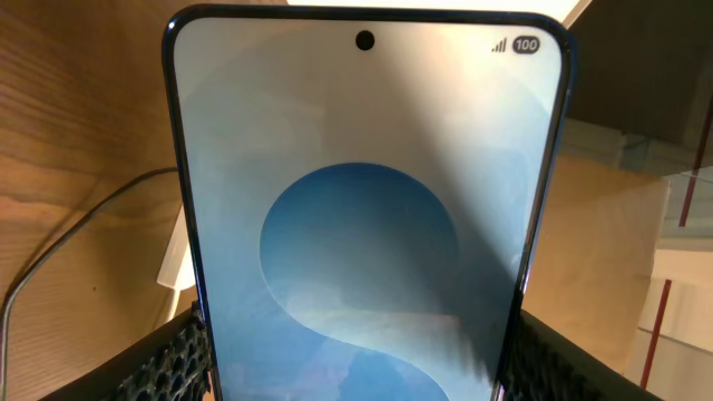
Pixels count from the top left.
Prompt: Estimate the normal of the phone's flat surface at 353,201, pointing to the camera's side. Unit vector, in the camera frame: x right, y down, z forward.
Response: x=-0.03, y=0.34, z=-0.94

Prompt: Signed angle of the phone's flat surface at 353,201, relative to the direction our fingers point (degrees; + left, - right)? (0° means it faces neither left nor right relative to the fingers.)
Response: 1

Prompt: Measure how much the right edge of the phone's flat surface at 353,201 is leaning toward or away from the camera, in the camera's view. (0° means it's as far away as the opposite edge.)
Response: Toward by 2 degrees

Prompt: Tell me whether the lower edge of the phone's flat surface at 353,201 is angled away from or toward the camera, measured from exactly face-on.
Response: Away

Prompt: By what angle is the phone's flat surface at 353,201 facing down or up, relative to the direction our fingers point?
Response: Up by 6 degrees

